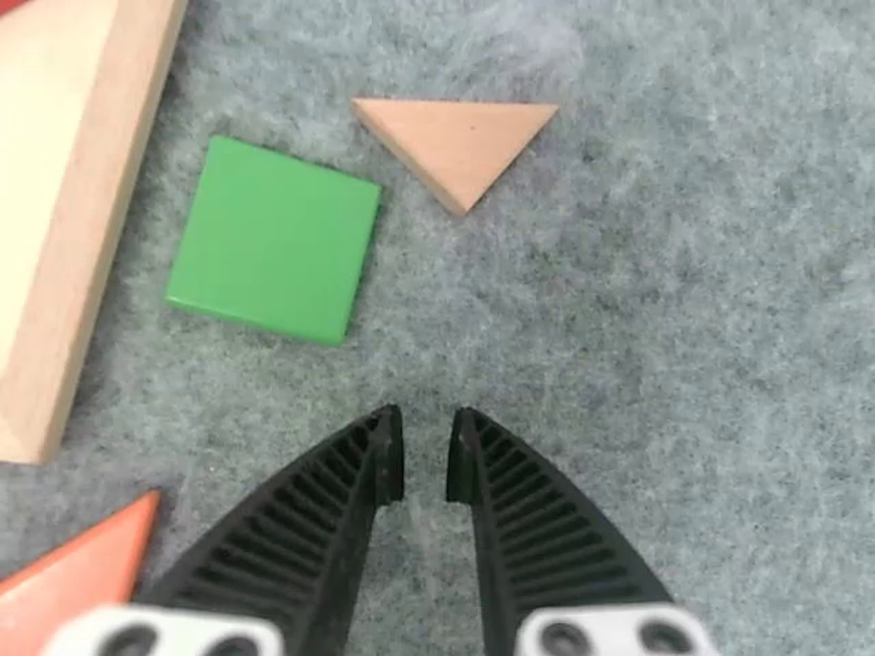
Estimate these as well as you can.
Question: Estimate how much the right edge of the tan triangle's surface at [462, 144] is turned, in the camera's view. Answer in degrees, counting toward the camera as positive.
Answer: -17

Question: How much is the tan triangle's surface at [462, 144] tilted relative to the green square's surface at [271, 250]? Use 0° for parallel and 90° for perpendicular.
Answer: 1°

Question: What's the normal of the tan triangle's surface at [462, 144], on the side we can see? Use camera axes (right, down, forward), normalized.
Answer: [0.23, -0.07, -0.97]

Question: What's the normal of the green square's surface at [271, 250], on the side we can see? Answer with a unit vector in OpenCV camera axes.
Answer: [0.24, -0.08, -0.97]

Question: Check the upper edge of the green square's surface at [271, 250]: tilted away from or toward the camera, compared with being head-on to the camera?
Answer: Away from the camera

